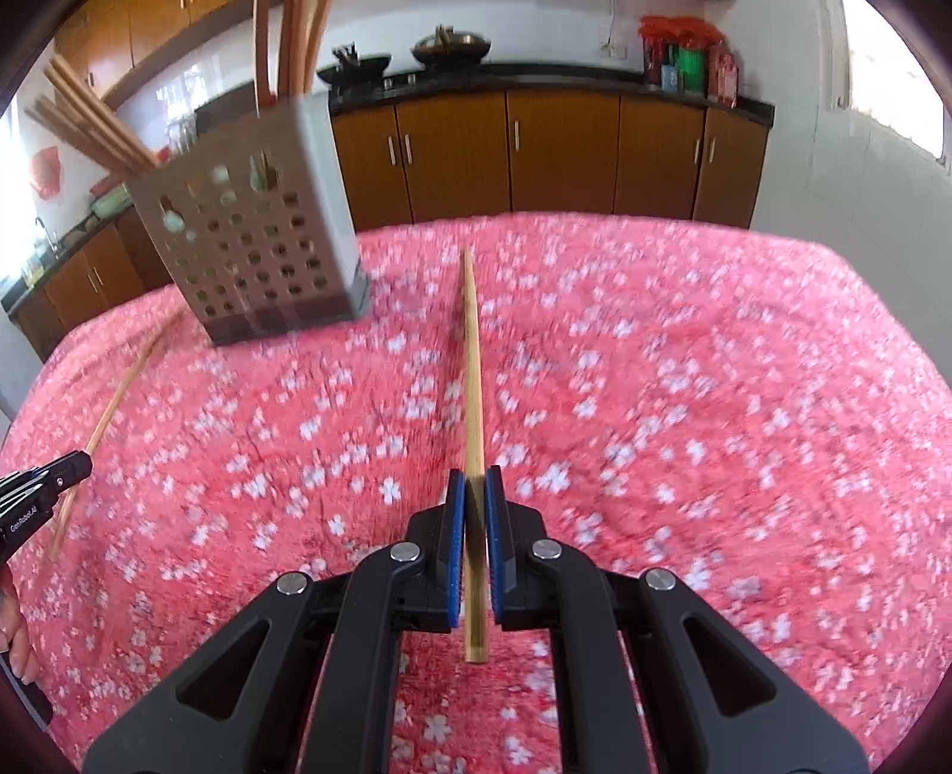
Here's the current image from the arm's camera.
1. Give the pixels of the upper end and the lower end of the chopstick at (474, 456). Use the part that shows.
(469, 247) and (480, 663)
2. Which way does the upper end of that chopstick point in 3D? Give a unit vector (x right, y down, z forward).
(-0.02, -0.72, 0.70)
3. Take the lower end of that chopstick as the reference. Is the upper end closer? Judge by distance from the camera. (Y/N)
N
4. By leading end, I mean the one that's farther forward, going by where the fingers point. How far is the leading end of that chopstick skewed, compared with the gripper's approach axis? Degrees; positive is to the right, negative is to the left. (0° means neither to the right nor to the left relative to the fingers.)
-1
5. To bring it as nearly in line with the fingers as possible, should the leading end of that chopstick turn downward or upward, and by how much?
Turn it 31 deg downward.
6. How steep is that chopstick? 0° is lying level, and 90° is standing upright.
2 deg.
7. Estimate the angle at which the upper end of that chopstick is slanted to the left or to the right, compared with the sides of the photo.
1 deg to the left.
